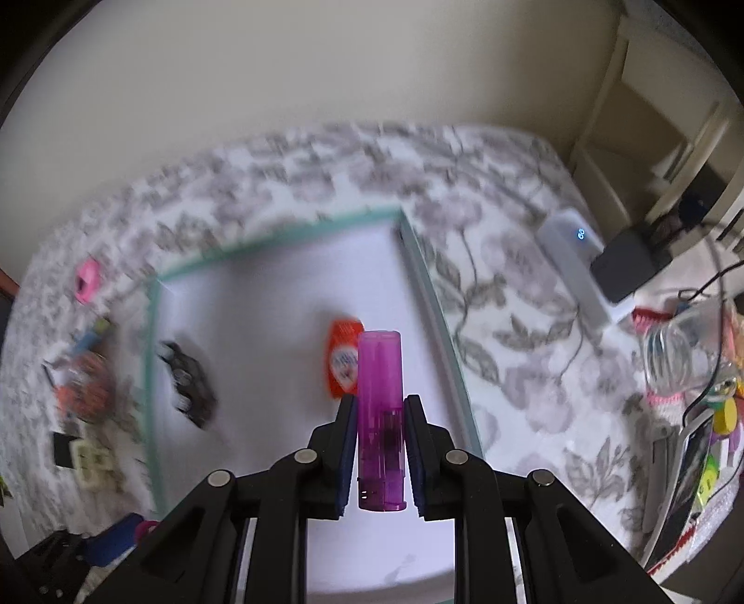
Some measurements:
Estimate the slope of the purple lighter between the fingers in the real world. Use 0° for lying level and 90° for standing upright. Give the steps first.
Ends: lower (384, 511); upper (377, 331)
Axis, upper to lower (right, down, forward): (0.03, 0.90, -0.42)
Up: (-0.04, -0.44, -0.90)
Result: 1 degree

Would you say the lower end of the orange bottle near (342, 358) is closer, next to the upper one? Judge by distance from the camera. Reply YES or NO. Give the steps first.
Ends: lower (340, 398); upper (345, 317)
Axis, upper to lower (right, down, forward): (-0.04, 0.90, -0.43)
Result: YES

